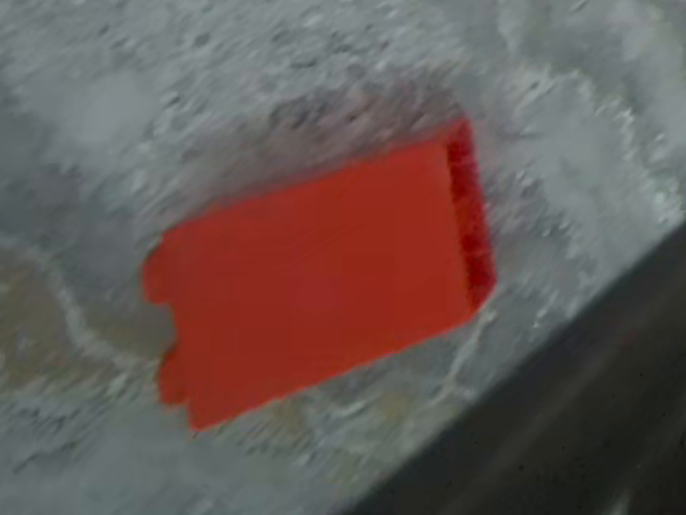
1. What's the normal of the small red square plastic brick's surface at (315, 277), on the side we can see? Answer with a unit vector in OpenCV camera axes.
(-0.31, 0.27, -0.91)
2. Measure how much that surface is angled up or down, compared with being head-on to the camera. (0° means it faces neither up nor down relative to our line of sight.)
17° down
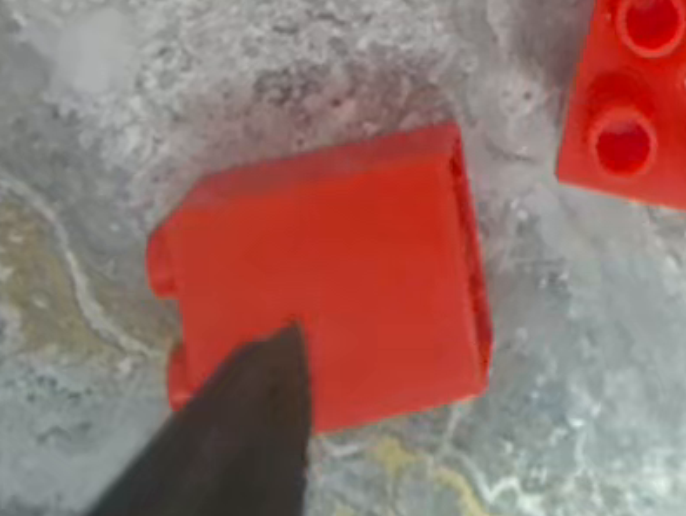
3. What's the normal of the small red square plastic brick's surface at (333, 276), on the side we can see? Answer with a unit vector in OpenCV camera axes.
(-0.16, 0.36, -0.92)
